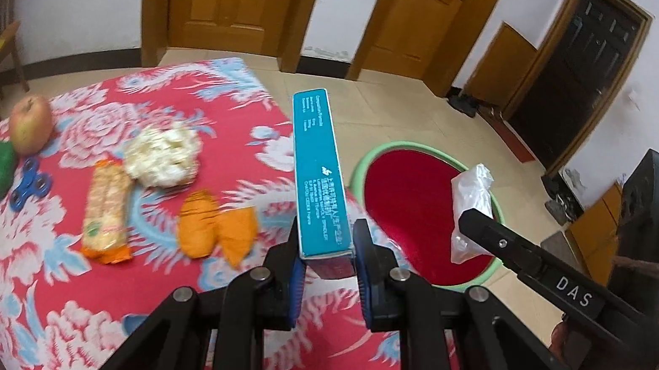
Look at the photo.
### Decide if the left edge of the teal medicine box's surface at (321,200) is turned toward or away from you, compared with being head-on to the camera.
Away

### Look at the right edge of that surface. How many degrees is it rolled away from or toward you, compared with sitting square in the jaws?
9 degrees toward

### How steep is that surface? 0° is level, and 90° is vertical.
27 degrees

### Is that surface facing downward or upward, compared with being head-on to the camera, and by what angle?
26 degrees up

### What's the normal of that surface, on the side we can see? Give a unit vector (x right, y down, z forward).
x=-0.16, y=-0.49, z=-0.86

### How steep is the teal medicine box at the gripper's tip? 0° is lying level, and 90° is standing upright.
7 degrees

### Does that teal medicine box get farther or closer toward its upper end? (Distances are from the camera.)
Farther

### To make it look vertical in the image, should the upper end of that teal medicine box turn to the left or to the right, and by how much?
Turn it 6 degrees right

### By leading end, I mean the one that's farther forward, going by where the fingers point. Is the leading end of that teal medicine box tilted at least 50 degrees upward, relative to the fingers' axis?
No

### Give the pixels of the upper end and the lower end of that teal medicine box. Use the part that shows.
(309,89) and (330,280)

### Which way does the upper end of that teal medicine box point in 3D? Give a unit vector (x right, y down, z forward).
x=-0.12, y=-0.85, z=0.51

